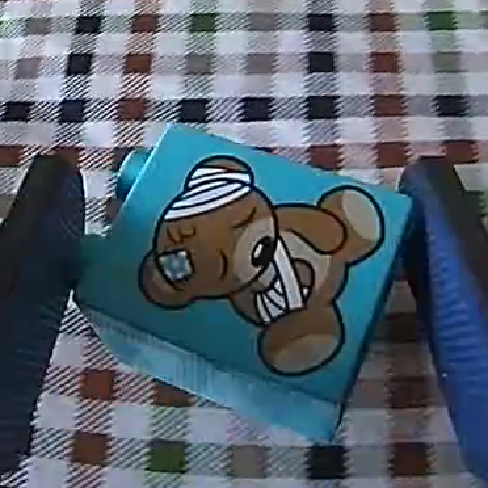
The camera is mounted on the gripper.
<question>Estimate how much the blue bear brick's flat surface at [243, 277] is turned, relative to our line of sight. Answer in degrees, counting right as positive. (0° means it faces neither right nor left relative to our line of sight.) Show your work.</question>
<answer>Normal (right, down, forward): x=-0.07, y=-0.42, z=-0.90
Result: -4</answer>
